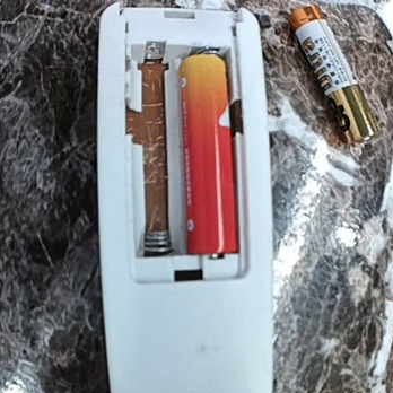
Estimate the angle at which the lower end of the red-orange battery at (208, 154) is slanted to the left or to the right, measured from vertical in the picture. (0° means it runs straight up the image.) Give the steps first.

Ends: lower (215, 254); upper (201, 53)
Result: 4° right.

